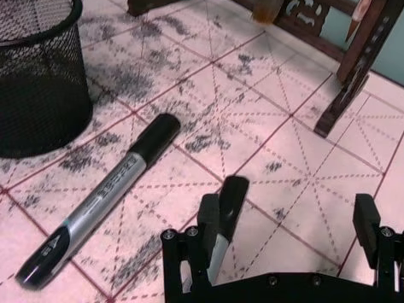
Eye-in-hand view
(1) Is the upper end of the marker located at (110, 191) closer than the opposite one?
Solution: no
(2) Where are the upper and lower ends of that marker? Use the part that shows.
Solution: (174, 117) and (25, 288)
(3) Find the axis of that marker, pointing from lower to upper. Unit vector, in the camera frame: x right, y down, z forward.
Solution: x=0.47, y=-0.69, z=0.56
